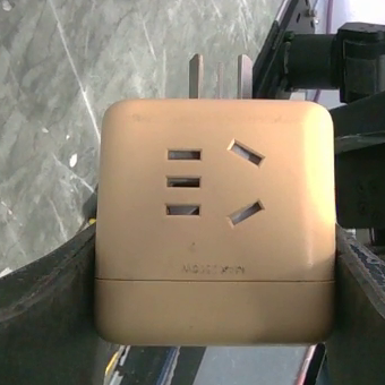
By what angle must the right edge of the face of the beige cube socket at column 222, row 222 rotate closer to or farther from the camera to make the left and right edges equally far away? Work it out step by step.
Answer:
Normal (right, down, forward): (-0.09, -0.03, -1.00)
Result: turn it 2° farther from the camera
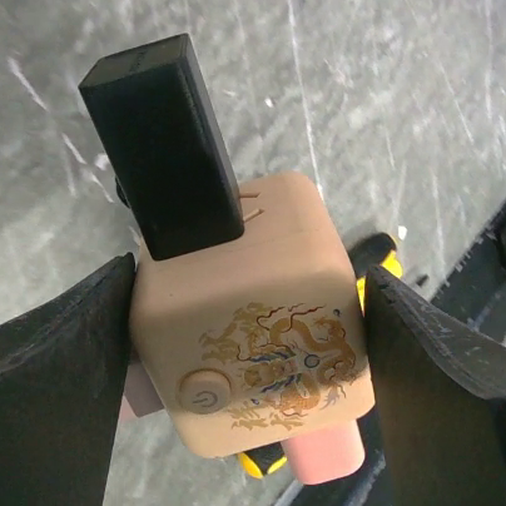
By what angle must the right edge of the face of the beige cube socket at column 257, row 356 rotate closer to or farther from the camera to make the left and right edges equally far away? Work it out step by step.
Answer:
Normal (right, down, forward): (0.04, 0.49, -0.87)
Result: turn it 4° closer to the camera
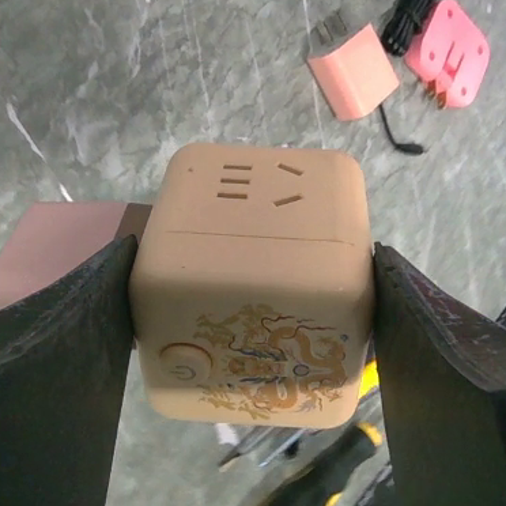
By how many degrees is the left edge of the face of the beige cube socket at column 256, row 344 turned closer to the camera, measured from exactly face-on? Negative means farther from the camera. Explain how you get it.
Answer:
Normal (right, down, forward): (-0.09, 0.59, -0.80)
Result: -7
